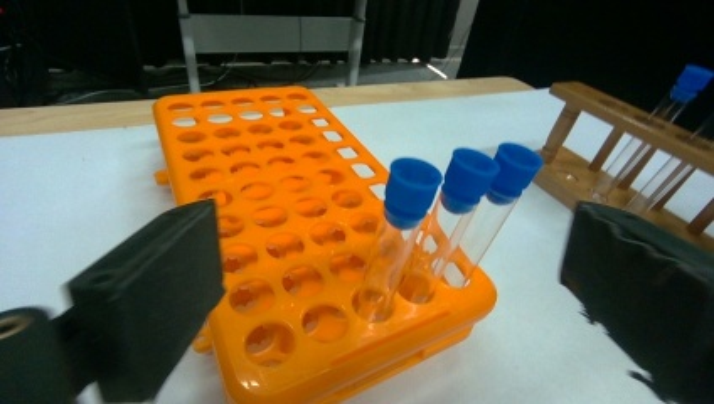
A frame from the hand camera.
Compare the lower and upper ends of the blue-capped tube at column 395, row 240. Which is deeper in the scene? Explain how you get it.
Ends: upper column 423, row 161; lower column 366, row 320
Axis, lower to upper (right, down, forward): [0.16, -0.72, -0.68]
Result: Lower
